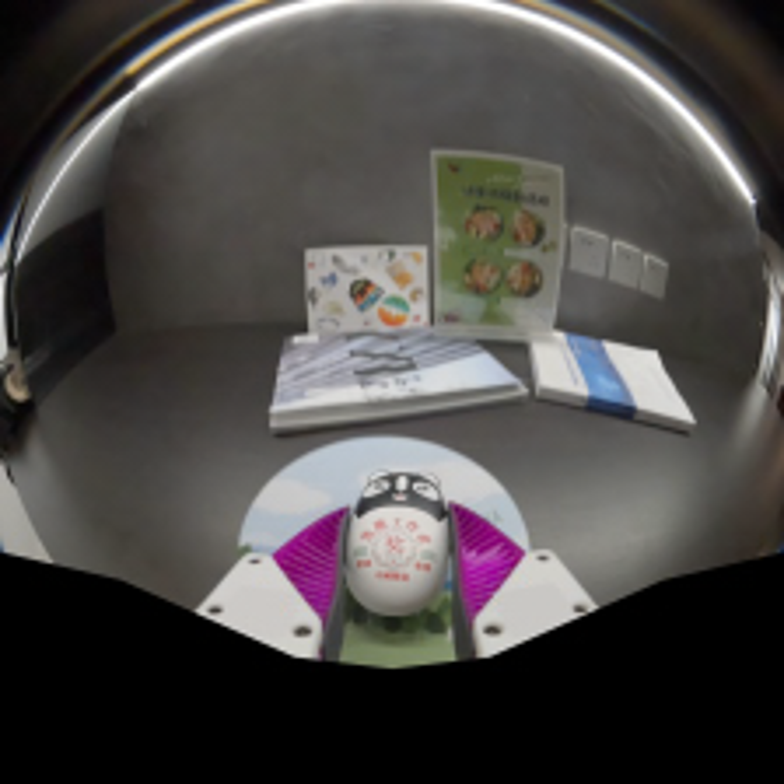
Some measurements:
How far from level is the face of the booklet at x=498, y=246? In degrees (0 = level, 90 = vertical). 90 degrees
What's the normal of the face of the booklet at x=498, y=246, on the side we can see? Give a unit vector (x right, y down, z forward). [-0.10, 0.54, -0.84]
